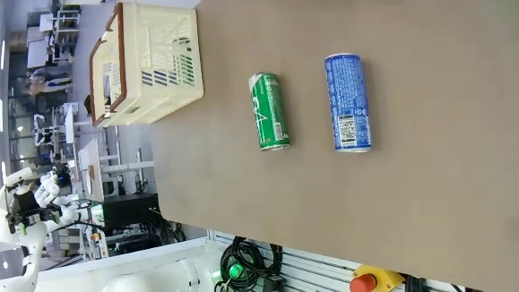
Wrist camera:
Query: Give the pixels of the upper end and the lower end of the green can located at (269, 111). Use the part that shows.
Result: (263, 72) and (274, 149)
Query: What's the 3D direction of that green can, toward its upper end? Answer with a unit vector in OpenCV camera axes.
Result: [-0.14, -0.99, 0.10]
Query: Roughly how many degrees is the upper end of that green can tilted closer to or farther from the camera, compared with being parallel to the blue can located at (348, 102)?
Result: 2° farther from the camera.
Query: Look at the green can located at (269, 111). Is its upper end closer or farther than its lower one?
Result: Farther.
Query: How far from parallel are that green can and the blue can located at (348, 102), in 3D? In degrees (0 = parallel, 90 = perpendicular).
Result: 3°.
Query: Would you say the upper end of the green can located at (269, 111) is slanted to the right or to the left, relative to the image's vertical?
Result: To the left.
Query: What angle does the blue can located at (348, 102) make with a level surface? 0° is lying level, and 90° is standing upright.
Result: 1°.
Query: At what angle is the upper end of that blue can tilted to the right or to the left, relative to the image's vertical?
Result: 8° to the left.
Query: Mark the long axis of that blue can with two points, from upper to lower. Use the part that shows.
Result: (340, 53) and (354, 152)
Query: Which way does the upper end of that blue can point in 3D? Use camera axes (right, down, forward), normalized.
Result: [-0.11, -0.99, 0.06]
